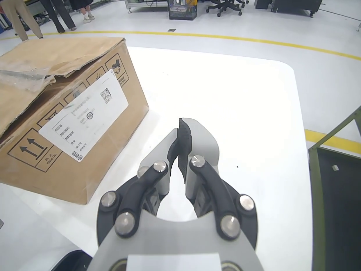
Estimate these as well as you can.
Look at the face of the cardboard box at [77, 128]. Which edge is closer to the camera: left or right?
Left

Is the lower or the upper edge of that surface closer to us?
Upper

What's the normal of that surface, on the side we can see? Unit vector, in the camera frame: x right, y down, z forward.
(0.92, 0.26, -0.28)

